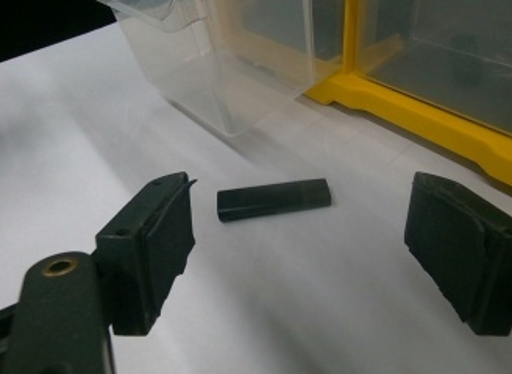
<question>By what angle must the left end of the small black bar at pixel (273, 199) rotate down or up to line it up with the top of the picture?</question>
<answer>turn it 6 deg up</answer>
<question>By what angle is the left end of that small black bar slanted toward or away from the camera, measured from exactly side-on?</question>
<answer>1 deg away from the camera</answer>
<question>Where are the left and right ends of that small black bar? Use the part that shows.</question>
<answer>(216, 205) and (330, 193)</answer>
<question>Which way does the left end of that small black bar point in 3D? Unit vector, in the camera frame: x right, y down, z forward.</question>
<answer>x=-0.99, y=0.11, z=0.06</answer>
